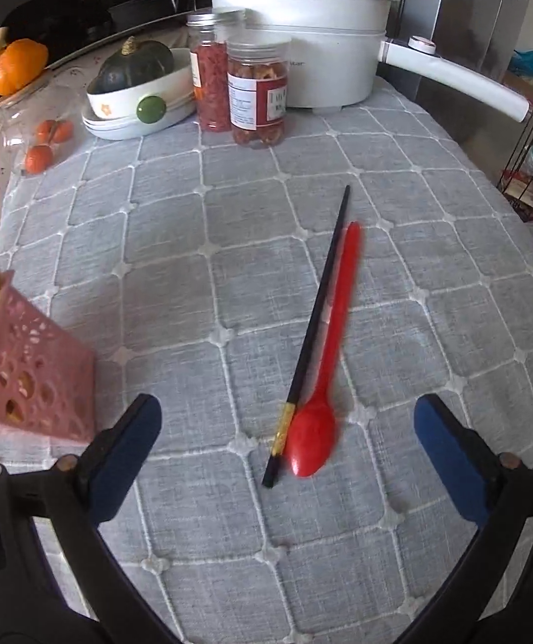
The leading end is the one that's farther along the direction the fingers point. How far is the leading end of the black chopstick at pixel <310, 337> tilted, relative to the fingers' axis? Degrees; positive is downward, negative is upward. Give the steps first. Ends: upper <349, 185>; lower <265, 487>
Axis, lower to upper (right, down, forward): (0.30, -0.87, 0.39)
Fingers: (0.05, -0.30, 0.95)
Result: -48
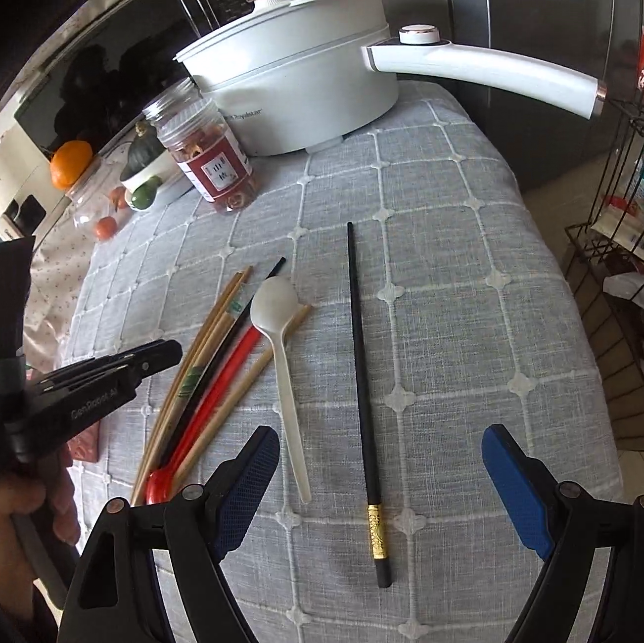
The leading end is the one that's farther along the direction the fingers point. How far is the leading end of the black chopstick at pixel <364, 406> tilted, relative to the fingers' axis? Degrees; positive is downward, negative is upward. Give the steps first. Ends: upper <349, 222>; lower <384, 587>
Axis, lower to upper (right, down, forward): (-0.02, -0.88, 0.47)
Fingers: (0.19, -0.17, 0.97)
Result: -53
